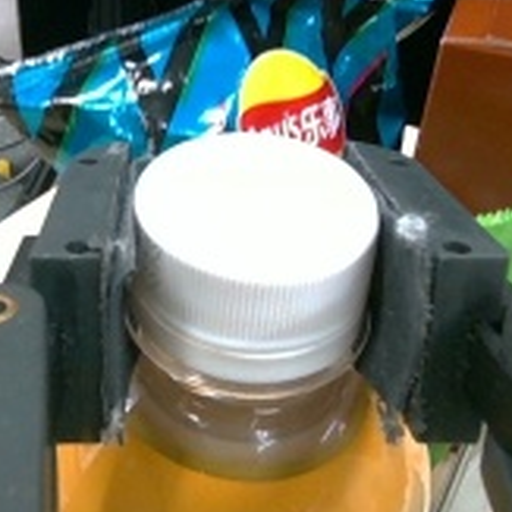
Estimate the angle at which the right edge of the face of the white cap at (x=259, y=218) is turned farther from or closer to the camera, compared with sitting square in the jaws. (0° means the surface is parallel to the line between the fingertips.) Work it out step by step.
Normal (right, down, forward): x=0.09, y=-0.75, z=-0.65
Line between the fingertips: x=0.99, y=-0.01, z=0.11
Result: farther from the camera by 2 deg
